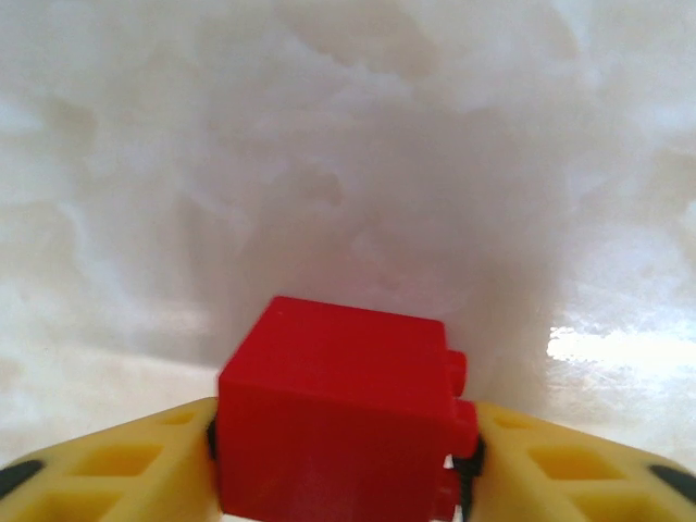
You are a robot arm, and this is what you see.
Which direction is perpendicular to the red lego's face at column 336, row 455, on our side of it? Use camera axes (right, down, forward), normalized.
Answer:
(-0.12, 0.30, -0.95)
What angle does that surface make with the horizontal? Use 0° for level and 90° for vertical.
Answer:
3 degrees
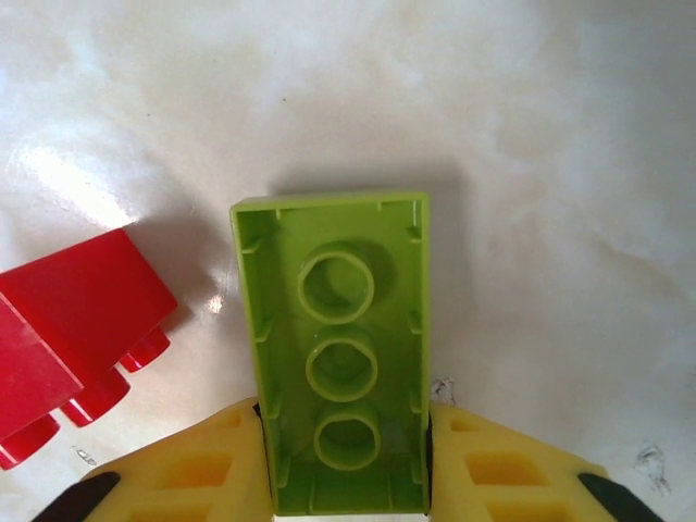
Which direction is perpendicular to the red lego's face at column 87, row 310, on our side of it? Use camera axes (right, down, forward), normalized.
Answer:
(0.84, -0.48, -0.25)
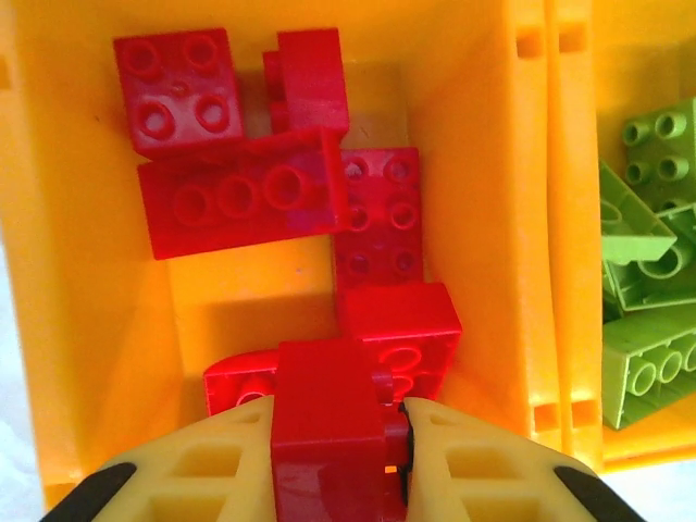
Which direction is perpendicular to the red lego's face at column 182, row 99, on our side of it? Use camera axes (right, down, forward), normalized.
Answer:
(0.16, 0.17, -0.97)
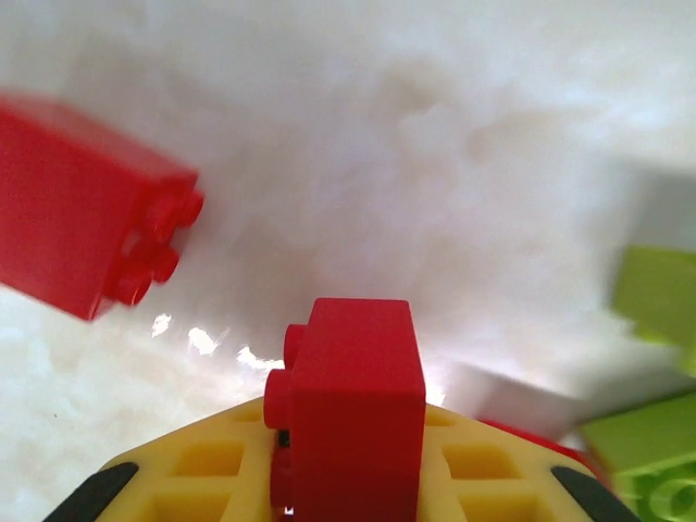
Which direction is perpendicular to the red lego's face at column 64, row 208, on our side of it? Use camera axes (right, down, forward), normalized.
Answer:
(0.02, 0.26, -0.96)
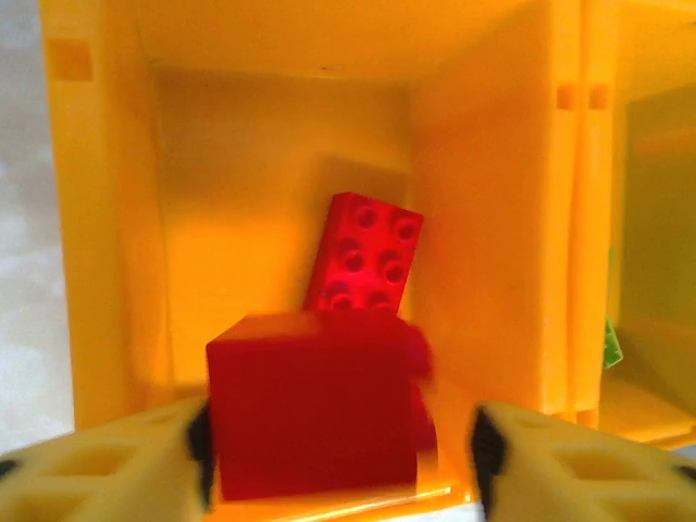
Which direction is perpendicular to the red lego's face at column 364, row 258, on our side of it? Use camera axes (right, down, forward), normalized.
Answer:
(0.27, 0.13, -0.95)
